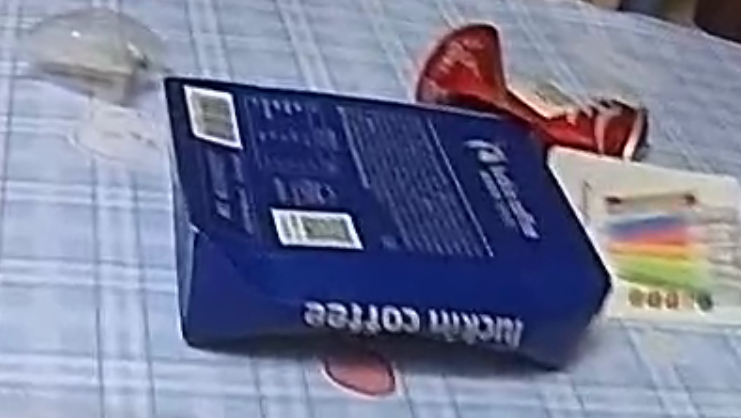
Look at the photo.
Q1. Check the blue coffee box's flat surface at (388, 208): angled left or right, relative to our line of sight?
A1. right

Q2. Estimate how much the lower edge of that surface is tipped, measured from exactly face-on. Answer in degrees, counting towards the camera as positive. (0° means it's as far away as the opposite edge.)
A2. 57

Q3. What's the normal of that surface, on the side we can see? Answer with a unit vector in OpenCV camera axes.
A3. [0.22, -0.82, -0.53]

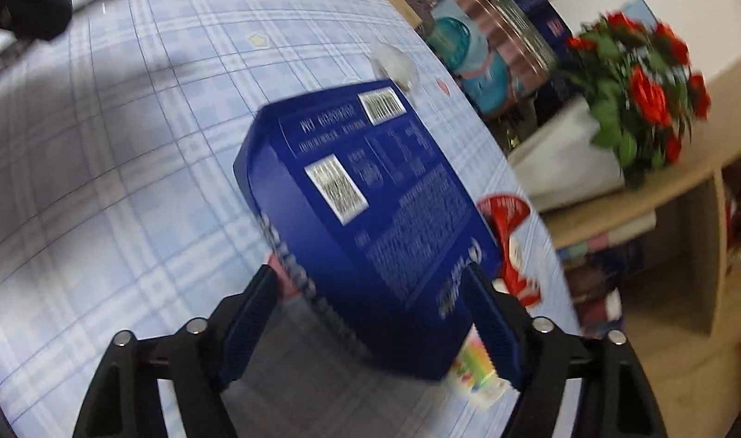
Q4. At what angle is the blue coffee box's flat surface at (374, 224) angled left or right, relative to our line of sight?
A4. right by 39°

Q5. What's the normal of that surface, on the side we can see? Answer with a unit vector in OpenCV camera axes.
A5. [0.59, -0.32, -0.74]

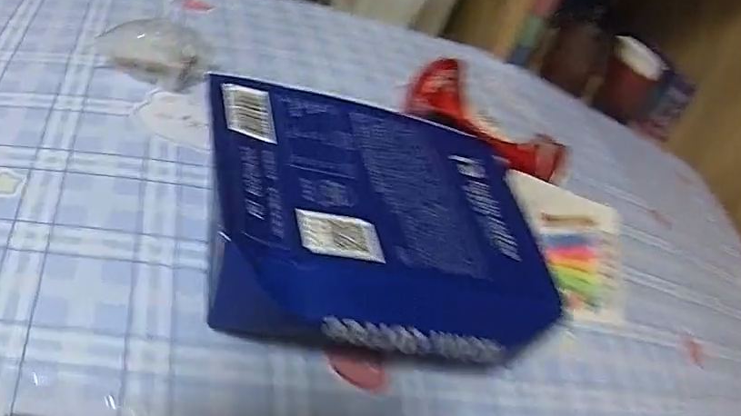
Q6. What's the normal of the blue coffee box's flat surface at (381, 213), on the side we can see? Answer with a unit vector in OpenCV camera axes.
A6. [0.38, -0.71, -0.59]

